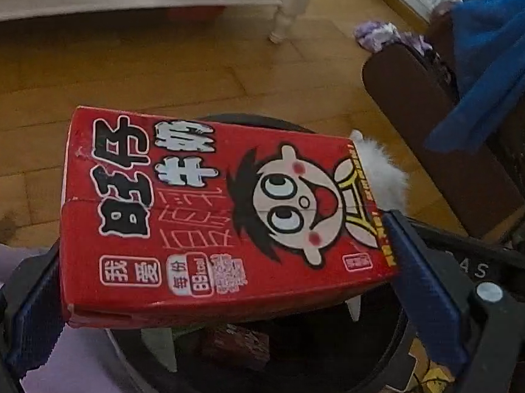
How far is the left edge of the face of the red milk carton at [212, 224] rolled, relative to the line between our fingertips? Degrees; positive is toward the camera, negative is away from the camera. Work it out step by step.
Normal (right, down, forward): (0.38, -0.42, -0.82)
Line between the fingertips: (1.00, 0.00, 0.08)
Result: 18
